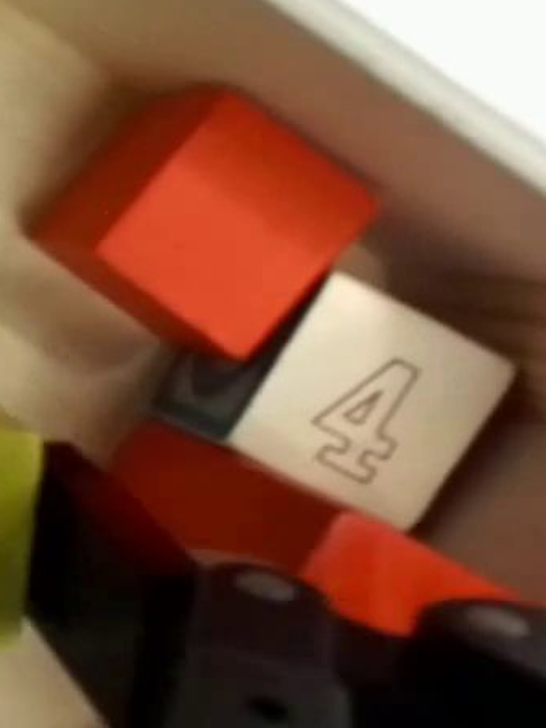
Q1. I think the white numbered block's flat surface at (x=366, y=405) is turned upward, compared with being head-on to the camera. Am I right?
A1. no

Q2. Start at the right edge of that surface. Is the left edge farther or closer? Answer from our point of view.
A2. closer

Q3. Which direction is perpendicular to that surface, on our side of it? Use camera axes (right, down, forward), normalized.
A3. x=0.39, y=0.13, z=-0.91

